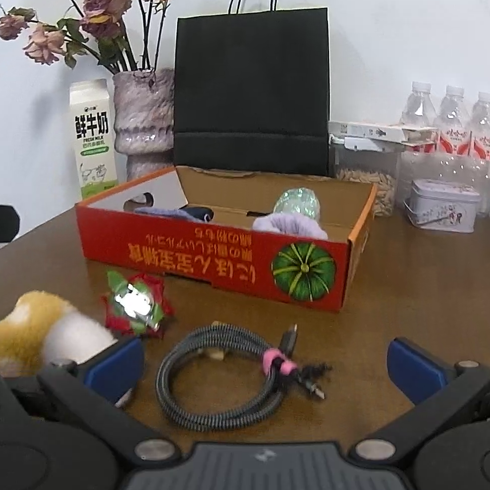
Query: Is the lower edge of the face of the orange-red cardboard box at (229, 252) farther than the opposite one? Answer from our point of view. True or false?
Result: true
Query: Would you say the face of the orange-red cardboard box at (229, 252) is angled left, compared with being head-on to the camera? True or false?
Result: true
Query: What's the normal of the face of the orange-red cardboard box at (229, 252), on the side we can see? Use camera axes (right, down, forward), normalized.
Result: (-0.41, 0.40, -0.82)
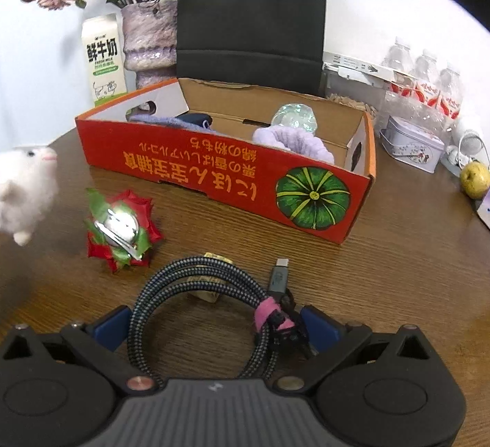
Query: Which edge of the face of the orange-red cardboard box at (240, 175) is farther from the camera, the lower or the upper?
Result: the lower edge
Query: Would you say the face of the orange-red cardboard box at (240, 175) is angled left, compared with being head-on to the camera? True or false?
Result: true
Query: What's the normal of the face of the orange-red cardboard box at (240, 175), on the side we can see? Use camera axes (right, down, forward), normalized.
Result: (-0.40, 0.62, -0.68)
